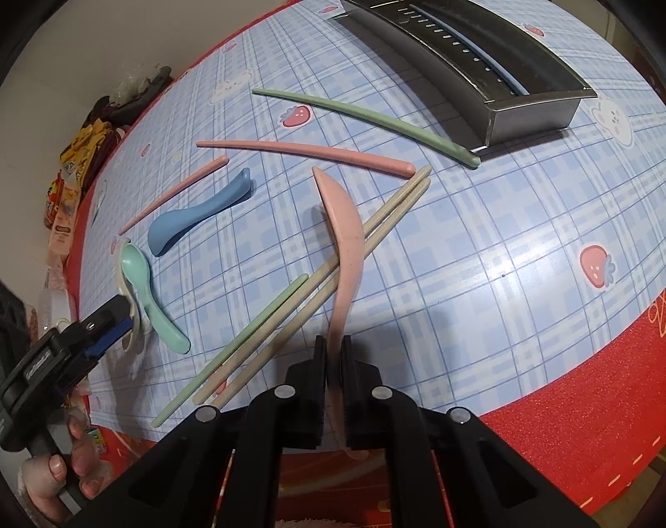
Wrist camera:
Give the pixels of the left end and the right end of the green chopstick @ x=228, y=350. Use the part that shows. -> x=153, y=427 and x=307, y=274
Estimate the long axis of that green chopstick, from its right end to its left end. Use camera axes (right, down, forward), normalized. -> [-0.72, 0.67, 0.16]
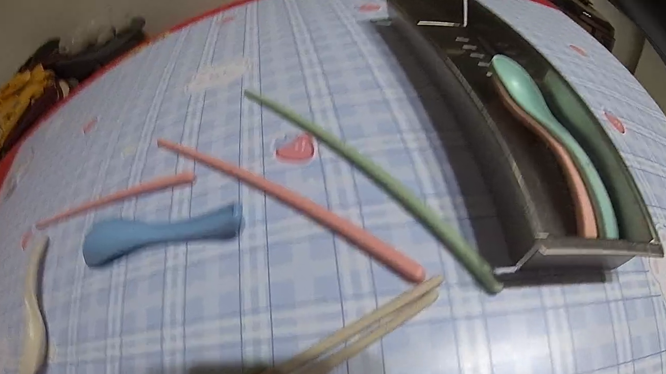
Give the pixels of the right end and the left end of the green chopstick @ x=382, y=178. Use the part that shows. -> x=498, y=292 and x=244, y=91
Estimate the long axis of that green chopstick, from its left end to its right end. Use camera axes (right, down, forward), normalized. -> [0.63, 0.55, -0.54]
